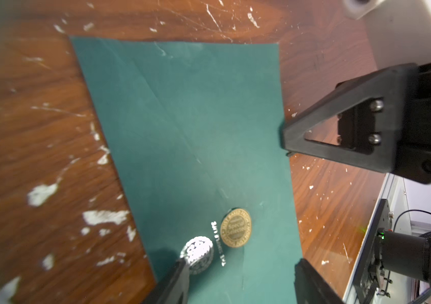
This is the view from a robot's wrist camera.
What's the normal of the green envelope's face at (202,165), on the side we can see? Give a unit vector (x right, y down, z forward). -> x=0.48, y=-0.10, z=-0.87
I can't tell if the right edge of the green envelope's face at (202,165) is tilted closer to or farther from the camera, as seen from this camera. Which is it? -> Farther.
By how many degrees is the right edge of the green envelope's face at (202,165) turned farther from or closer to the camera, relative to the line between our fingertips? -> 37° farther.
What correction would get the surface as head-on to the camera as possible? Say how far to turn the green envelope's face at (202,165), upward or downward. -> Turn it 2° down.
